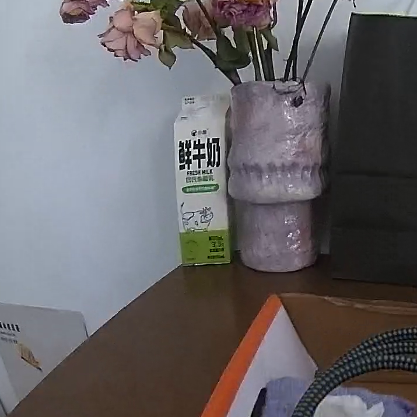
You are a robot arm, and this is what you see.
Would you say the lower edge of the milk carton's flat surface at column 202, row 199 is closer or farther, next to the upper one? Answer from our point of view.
Farther.
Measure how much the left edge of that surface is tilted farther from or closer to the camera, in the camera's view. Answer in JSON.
{"direction": "farther", "degrees": 15}
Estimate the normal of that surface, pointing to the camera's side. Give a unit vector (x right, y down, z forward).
x=-0.24, y=0.19, z=-0.95
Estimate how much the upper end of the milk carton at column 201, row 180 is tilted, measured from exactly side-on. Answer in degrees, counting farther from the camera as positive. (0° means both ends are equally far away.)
-6
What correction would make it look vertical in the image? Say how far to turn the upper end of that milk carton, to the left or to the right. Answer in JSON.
{"turn": "right", "degrees": 3}
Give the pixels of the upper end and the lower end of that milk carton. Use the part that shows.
column 200, row 95 and column 208, row 265
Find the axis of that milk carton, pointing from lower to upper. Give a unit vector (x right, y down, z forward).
x=-0.09, y=-0.98, z=-0.16
